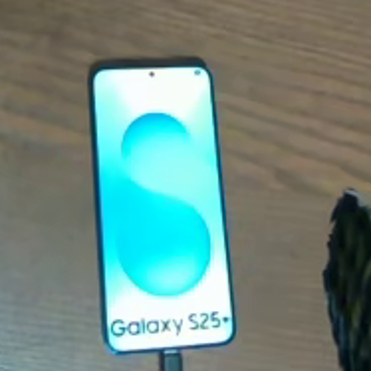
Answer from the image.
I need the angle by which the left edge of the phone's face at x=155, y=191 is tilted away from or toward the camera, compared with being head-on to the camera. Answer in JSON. {"direction": "toward", "degrees": 16}
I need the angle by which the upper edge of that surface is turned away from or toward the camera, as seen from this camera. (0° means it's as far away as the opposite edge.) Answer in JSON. {"direction": "toward", "degrees": 2}
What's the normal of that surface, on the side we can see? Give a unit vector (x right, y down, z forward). [0.31, 0.03, -0.95]
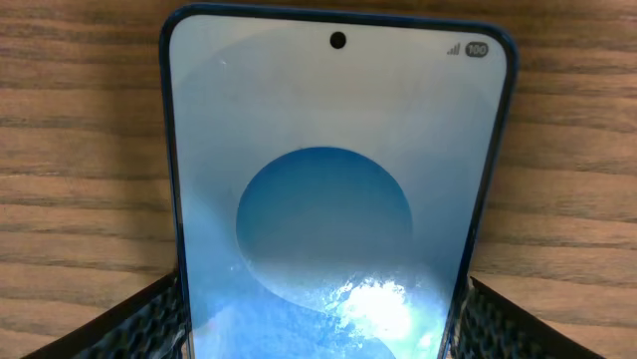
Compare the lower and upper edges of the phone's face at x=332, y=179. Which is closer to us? The upper edge
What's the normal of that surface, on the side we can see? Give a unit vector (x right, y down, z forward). [-0.03, 0.33, -0.94]
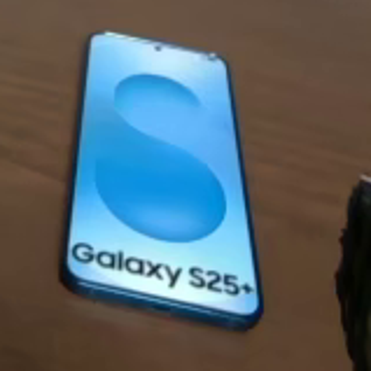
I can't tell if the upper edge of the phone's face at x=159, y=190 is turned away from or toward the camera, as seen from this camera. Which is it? Away
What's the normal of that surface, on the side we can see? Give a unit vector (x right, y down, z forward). [0.29, -0.66, -0.69]
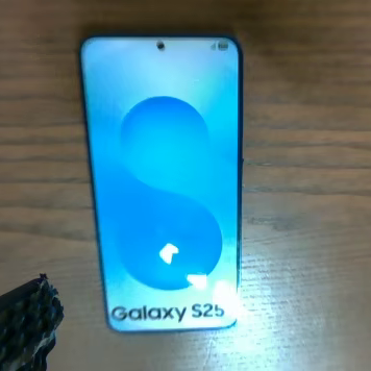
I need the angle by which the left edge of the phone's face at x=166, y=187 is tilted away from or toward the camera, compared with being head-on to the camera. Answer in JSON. {"direction": "away", "degrees": 4}
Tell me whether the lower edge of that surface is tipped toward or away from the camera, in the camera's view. Away
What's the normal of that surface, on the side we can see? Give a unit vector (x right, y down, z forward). [-0.02, 0.26, -0.96]
